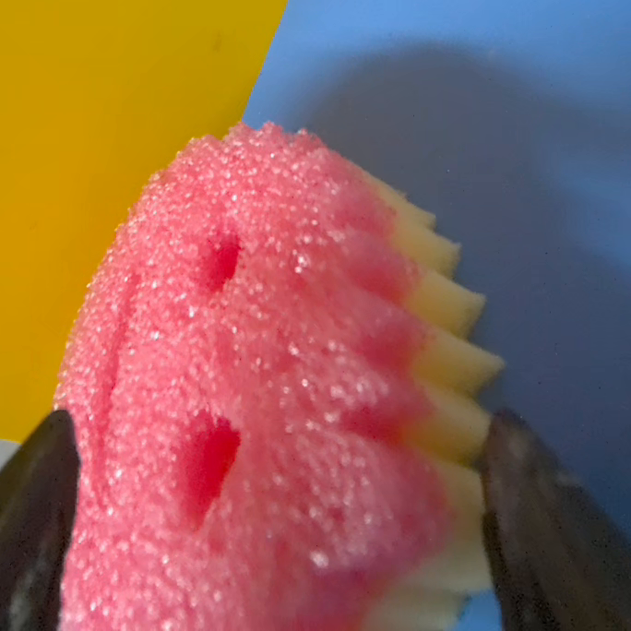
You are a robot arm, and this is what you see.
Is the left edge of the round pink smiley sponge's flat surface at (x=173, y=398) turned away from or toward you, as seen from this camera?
Away.
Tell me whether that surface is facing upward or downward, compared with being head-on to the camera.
Up.
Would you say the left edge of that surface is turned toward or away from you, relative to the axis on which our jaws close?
Away.
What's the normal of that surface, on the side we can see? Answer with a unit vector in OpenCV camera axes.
x=-0.62, y=-0.29, z=-0.72
